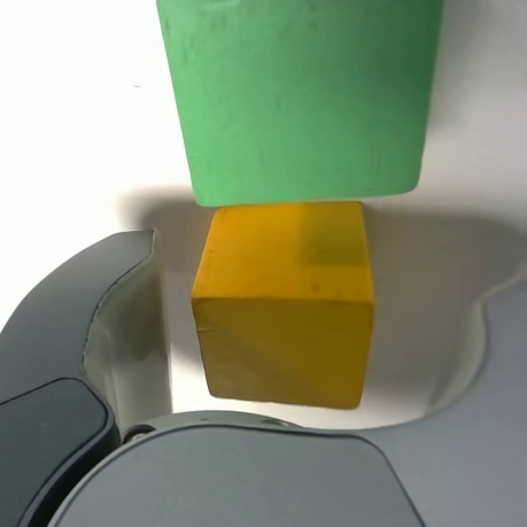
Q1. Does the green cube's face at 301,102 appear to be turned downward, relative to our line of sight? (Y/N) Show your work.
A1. Normal (right, down, forward): x=-0.06, y=0.62, z=-0.78
Result: Y

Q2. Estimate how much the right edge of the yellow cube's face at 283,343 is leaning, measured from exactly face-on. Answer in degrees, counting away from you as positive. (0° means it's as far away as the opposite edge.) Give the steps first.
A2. Normal (right, down, forward): x=-0.07, y=0.53, z=-0.84
Result: -4

